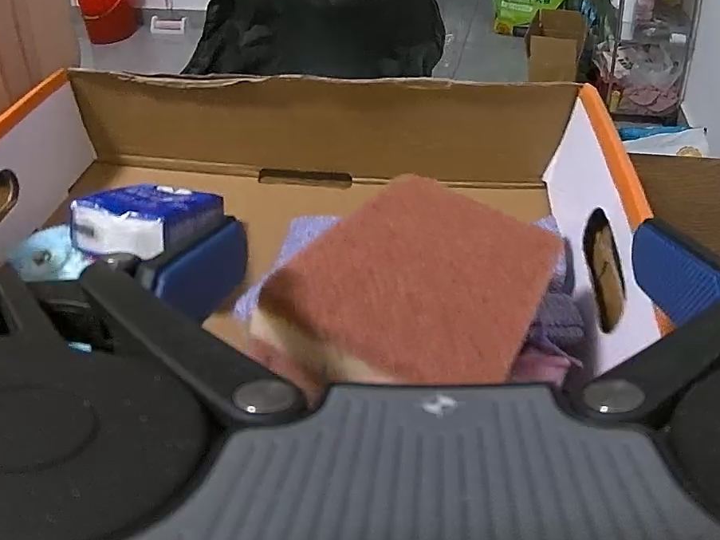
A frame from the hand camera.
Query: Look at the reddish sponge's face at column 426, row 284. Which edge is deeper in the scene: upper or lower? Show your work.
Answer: Normal (right, down, forward): (0.15, -0.79, -0.60)
Result: the upper edge
